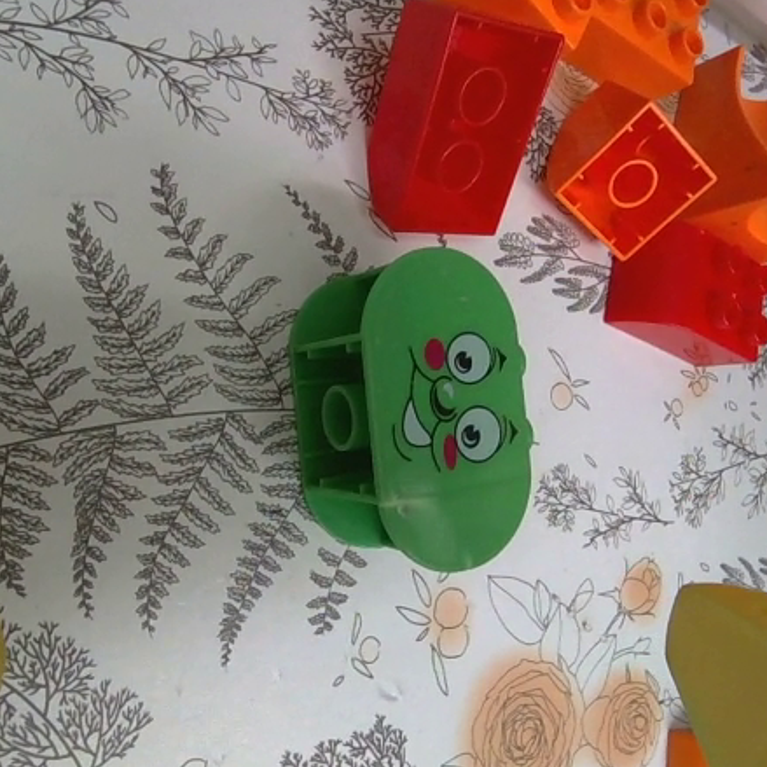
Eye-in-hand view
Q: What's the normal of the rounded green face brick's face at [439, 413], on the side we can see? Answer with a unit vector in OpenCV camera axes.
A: [0.55, -0.06, -0.83]
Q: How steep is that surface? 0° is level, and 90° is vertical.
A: 1°
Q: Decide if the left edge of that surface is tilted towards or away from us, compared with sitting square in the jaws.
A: towards us
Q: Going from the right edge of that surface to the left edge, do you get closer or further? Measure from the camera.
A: closer
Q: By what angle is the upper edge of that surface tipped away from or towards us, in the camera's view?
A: 1° away from us
